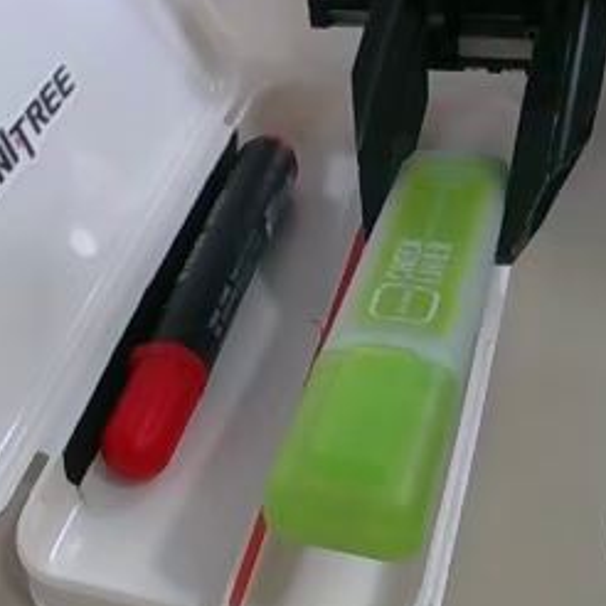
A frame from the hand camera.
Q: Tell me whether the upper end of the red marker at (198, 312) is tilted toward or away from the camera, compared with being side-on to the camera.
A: away
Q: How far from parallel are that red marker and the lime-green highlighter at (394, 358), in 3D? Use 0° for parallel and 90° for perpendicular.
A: 3°
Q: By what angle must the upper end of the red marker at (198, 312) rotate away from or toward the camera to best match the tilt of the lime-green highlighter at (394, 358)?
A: turn it away from the camera by 2°
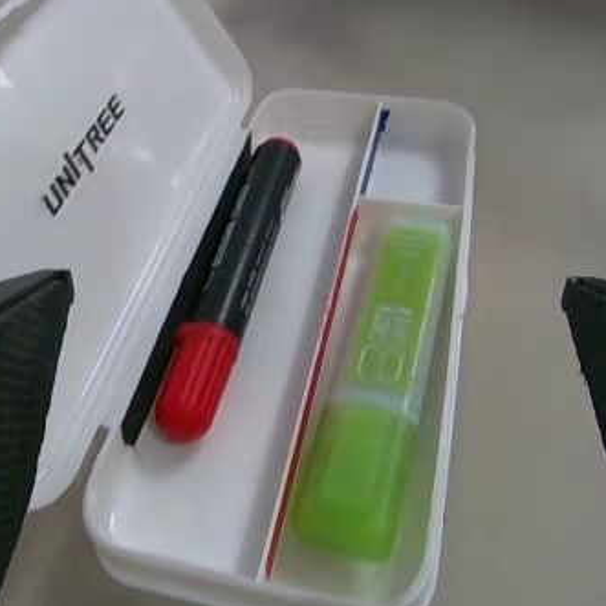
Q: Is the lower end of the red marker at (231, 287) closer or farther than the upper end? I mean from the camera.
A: closer
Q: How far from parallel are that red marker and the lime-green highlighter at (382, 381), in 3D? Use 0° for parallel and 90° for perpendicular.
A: 4°
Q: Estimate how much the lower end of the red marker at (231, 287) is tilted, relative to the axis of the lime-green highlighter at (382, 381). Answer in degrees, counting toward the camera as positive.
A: 1
